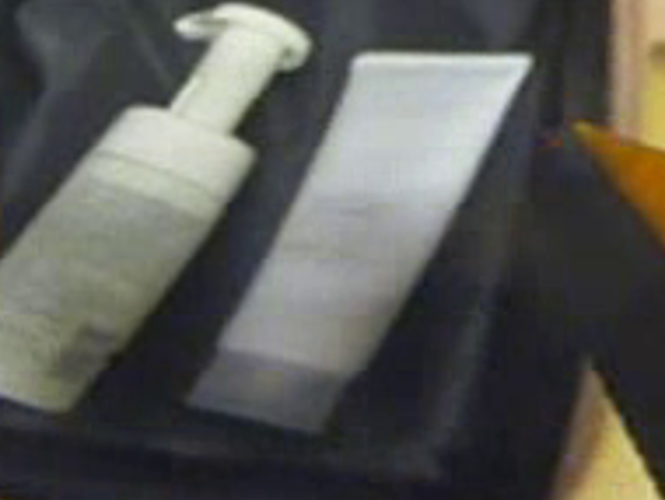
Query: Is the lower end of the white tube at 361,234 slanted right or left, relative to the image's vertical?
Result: Left.
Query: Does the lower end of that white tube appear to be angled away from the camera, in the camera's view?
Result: Nope.
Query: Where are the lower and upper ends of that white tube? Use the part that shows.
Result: 256,433 and 455,30
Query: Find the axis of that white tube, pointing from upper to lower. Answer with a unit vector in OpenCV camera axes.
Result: (-0.38, 0.89, -0.27)
